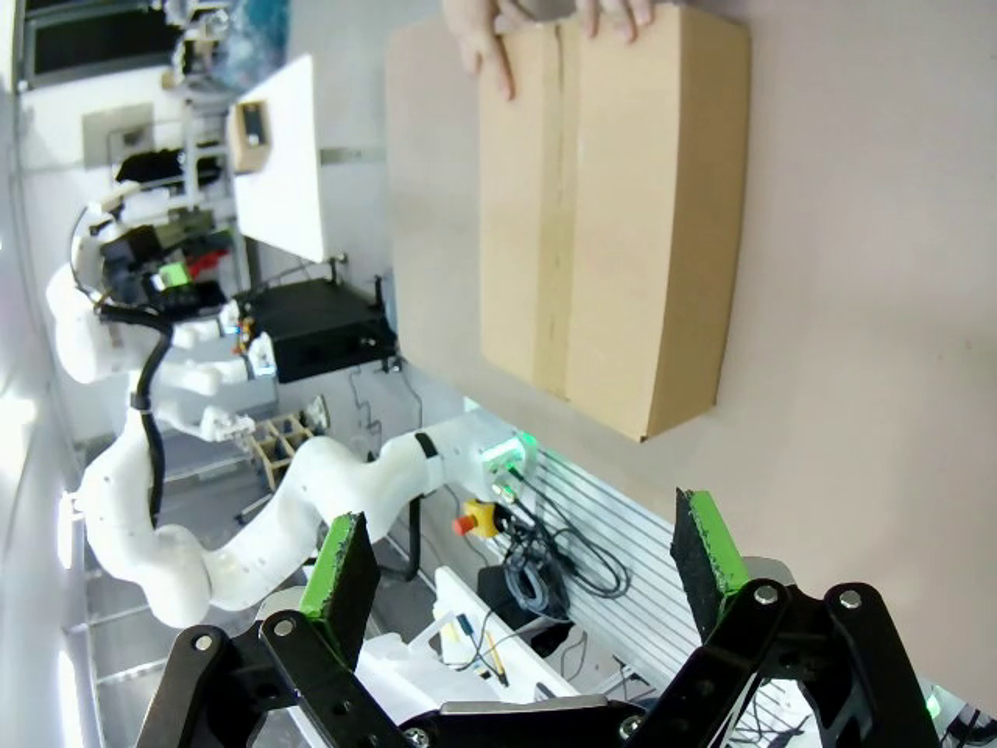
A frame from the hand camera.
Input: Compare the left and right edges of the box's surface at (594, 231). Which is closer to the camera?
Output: right
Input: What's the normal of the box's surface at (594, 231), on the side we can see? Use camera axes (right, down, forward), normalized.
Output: (-0.82, 0.23, -0.53)
